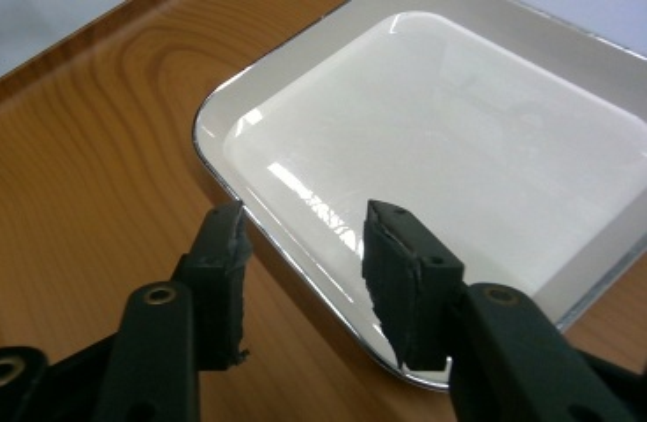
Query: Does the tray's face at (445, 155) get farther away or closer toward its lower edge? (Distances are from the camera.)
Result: Closer.
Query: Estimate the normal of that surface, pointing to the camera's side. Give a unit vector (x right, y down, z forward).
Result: x=-0.07, y=-0.44, z=-0.89
